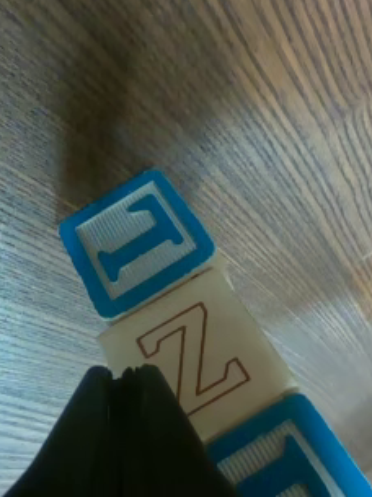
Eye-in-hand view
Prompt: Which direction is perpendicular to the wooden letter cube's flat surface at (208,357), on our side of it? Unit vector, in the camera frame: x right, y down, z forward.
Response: [-0.18, -0.44, -0.88]

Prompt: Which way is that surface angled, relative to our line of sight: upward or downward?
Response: up

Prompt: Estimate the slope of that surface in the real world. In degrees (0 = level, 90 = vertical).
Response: 87 degrees

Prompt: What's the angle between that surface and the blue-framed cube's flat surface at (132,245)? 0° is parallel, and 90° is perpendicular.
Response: 2 degrees

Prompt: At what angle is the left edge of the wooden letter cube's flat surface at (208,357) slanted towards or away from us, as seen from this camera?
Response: away by 8 degrees

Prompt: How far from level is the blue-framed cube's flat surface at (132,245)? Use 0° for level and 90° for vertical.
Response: 86 degrees

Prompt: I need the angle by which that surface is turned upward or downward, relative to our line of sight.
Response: up by 26 degrees

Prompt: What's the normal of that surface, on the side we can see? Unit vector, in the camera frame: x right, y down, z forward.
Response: [-0.21, -0.41, -0.89]

